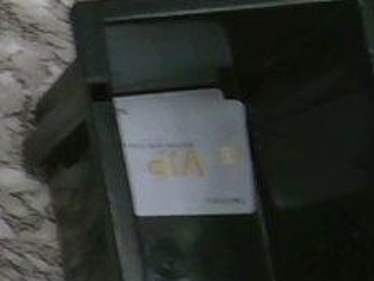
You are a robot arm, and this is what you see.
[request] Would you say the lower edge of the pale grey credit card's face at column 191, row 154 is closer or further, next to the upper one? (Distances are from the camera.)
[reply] closer
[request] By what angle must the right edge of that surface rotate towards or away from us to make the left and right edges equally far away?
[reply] turn it 30 degrees towards us
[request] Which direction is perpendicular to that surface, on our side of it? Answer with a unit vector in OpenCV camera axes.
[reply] x=0.48, y=-0.28, z=-0.83
